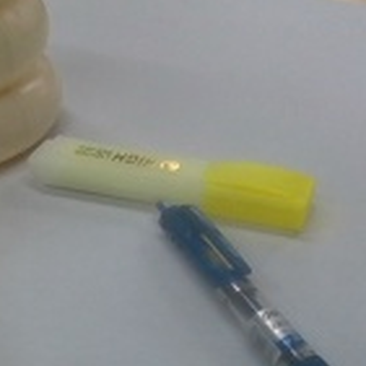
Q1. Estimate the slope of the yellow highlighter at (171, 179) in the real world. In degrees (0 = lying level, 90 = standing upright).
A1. 0 deg

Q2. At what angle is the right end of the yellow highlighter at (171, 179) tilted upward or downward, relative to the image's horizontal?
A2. down by 9 deg

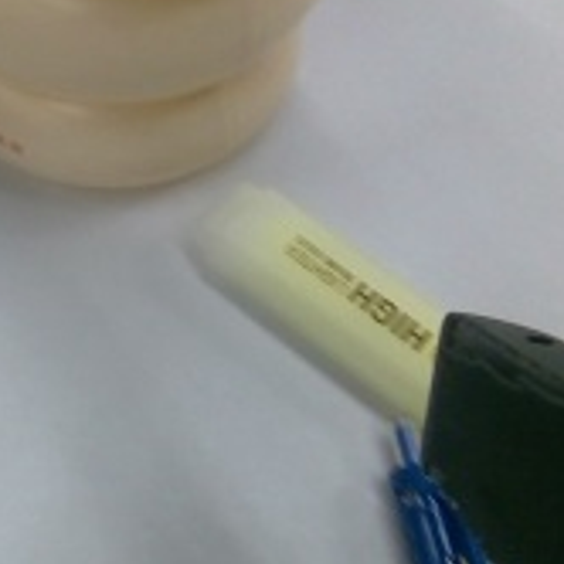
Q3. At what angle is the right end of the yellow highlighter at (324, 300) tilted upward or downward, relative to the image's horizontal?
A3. down by 37 deg

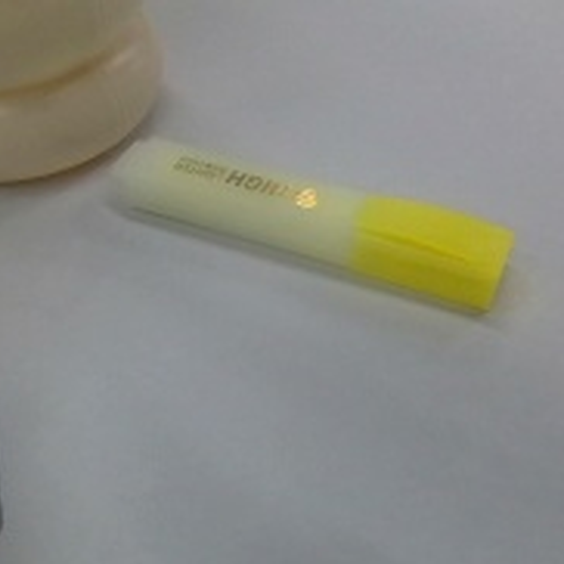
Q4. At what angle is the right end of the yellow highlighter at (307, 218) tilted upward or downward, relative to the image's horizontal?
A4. down by 17 deg

